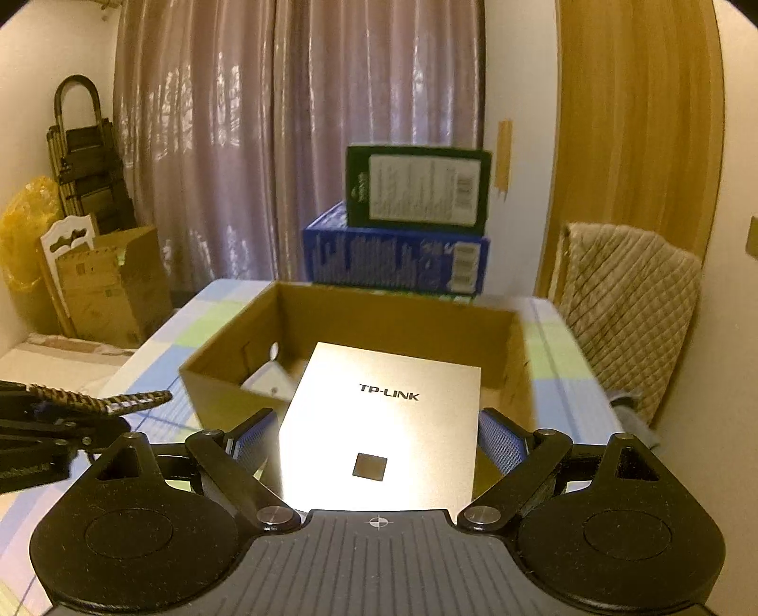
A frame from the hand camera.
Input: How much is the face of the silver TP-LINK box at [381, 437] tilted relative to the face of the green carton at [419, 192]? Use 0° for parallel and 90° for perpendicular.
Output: 74°
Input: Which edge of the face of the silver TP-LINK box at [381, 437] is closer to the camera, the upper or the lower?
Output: the lower edge
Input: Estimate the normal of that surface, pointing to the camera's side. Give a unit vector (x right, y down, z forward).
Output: x=0.00, y=-0.71, z=-0.71
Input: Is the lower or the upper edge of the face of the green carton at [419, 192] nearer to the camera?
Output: the upper edge
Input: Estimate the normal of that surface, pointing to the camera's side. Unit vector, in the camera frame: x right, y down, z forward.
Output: x=-0.17, y=0.47, z=-0.87
